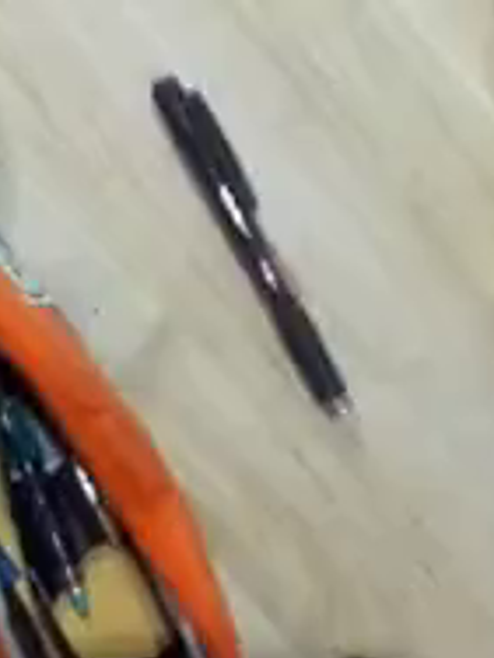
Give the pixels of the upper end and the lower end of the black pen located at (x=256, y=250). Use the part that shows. (x=166, y=75) and (x=342, y=417)
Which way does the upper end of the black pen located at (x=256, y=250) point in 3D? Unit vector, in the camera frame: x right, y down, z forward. [-0.47, -0.88, 0.08]
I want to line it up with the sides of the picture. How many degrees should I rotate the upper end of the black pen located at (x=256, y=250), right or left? turn it 27 degrees right
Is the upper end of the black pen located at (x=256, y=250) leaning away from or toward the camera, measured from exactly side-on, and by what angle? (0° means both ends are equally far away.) 7 degrees away
